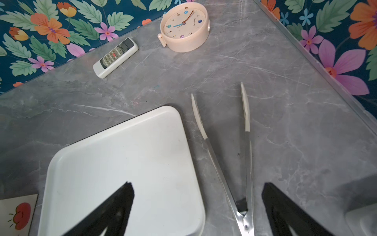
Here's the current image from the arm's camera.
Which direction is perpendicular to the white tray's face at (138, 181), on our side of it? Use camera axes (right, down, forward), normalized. (-0.26, -0.34, -0.90)
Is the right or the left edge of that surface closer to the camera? Right
